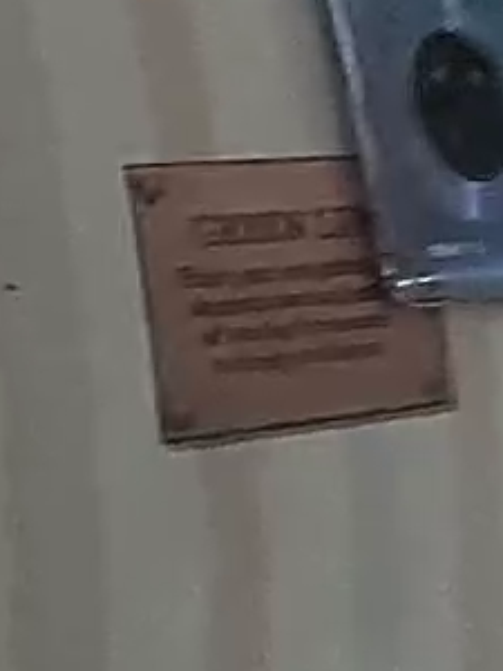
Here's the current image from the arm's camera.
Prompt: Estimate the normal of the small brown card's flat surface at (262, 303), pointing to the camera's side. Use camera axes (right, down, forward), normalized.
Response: [0.55, -0.16, -0.82]

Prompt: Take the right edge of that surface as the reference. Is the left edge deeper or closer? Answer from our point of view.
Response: closer

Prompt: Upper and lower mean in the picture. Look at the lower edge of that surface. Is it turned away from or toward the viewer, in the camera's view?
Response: toward the viewer

